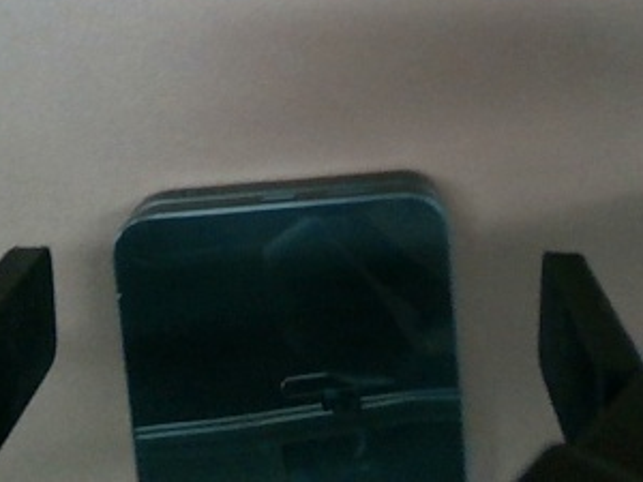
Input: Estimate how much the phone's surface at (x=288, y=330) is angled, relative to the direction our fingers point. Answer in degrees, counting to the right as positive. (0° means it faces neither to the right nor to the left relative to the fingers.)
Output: 1
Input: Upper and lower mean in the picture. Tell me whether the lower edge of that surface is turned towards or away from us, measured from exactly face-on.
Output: away
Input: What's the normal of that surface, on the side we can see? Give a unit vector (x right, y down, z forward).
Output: (-0.01, 0.34, -0.94)
